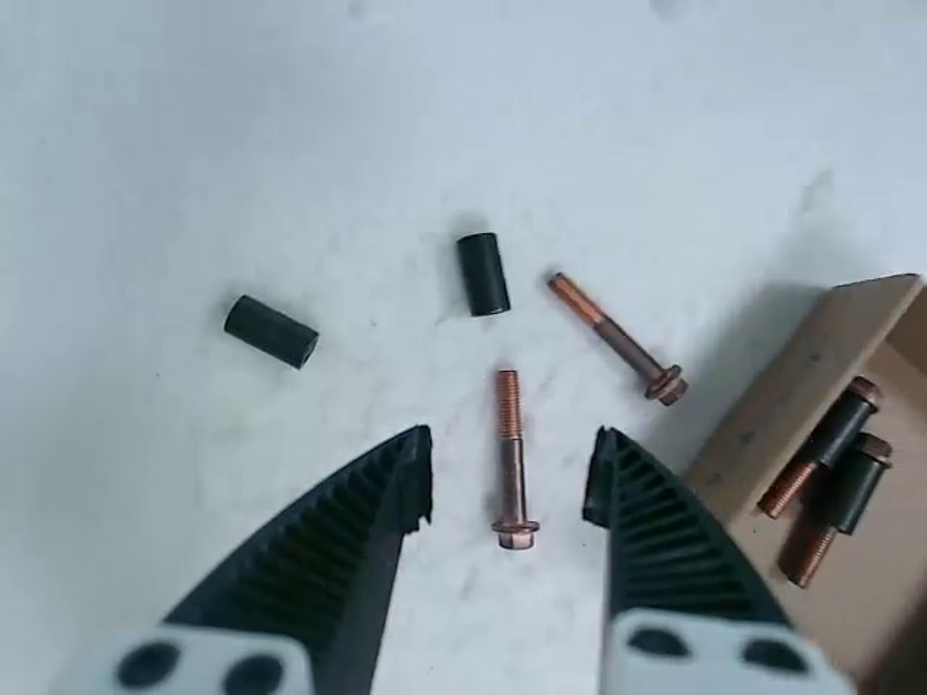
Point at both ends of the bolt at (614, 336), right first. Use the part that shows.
(679, 397) and (552, 277)
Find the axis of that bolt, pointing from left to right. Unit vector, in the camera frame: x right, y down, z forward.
[0.73, 0.68, 0.03]
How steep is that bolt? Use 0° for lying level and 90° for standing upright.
1°.
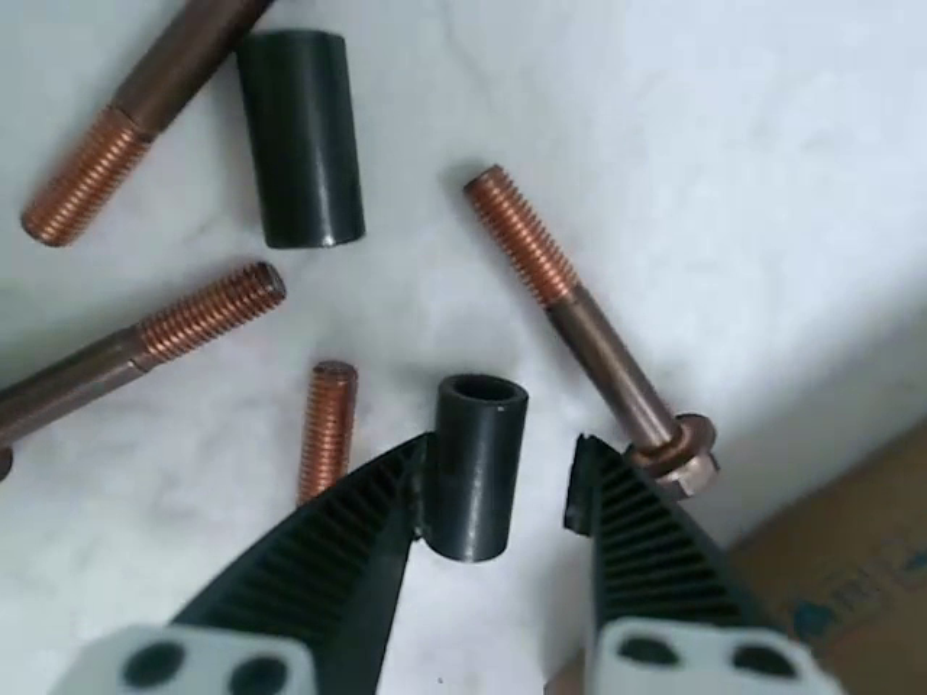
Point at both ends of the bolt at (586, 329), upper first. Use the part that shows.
(478, 176) and (700, 489)
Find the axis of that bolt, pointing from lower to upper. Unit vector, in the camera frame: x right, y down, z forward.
[-0.59, -0.78, -0.19]
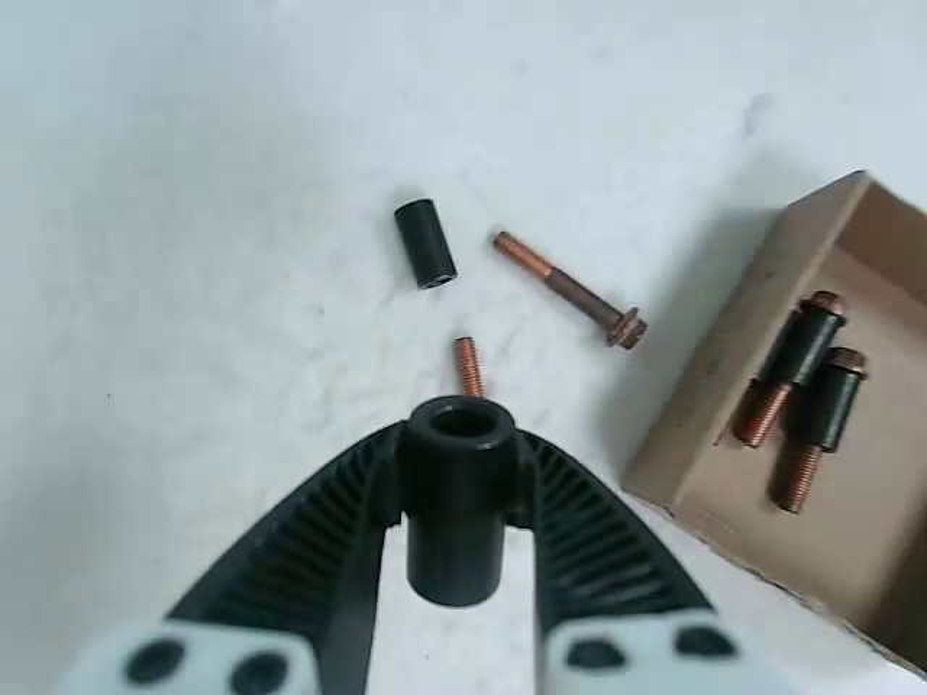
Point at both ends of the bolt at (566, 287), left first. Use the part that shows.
(494, 235) and (639, 339)
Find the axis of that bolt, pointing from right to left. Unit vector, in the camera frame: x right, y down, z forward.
[-0.81, -0.58, 0.03]
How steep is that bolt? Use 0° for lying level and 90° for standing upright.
3°.
